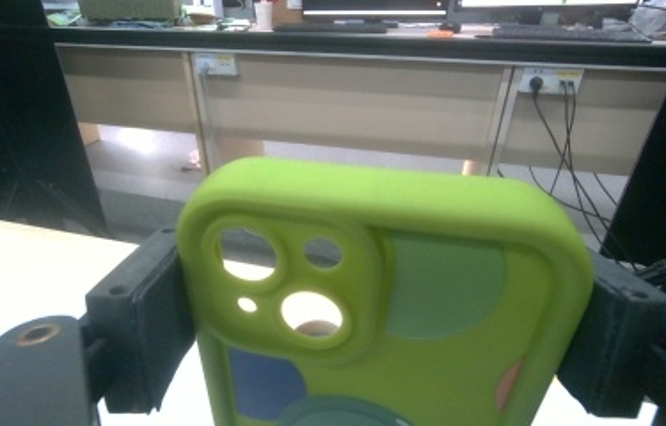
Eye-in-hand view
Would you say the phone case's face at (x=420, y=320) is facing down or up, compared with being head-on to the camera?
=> Down
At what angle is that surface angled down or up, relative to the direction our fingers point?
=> 6 degrees down
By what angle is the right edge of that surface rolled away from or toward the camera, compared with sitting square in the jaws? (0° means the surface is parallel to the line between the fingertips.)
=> 10 degrees toward
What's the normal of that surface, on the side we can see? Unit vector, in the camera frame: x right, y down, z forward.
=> (-0.14, 0.39, -0.91)
